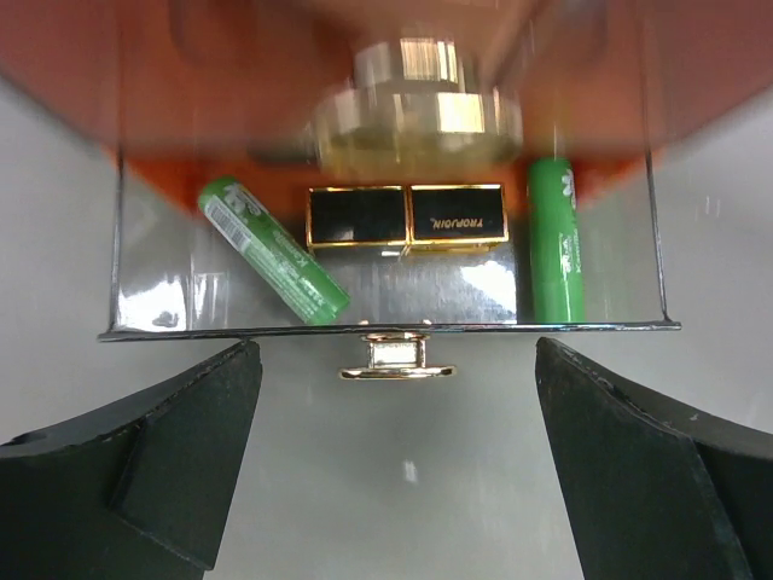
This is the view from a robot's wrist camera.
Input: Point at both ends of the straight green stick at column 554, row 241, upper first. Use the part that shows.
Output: column 545, row 158 and column 562, row 323
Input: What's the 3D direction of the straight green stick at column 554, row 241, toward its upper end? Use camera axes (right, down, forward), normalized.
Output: [-0.06, -0.99, 0.11]
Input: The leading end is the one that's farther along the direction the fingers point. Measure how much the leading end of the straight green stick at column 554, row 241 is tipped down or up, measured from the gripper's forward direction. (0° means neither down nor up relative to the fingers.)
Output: Up by 34 degrees
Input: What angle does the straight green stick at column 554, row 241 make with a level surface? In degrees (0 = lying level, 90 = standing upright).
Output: 1 degree
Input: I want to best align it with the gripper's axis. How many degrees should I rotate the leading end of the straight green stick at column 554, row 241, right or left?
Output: Turn it right by 4 degrees
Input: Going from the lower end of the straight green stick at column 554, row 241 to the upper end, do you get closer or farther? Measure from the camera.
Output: Farther
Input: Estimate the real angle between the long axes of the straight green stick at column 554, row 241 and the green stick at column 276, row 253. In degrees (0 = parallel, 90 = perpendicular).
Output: 39 degrees
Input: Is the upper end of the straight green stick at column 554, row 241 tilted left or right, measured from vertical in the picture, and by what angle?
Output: Left by 6 degrees
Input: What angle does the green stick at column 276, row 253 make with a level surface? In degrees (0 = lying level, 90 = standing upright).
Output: 0 degrees
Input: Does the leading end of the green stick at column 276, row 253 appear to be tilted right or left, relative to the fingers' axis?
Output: Left
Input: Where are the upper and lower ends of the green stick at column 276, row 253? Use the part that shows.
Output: column 211, row 181 and column 337, row 320
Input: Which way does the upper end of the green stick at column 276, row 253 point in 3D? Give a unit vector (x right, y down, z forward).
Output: [-0.68, -0.73, 0.06]
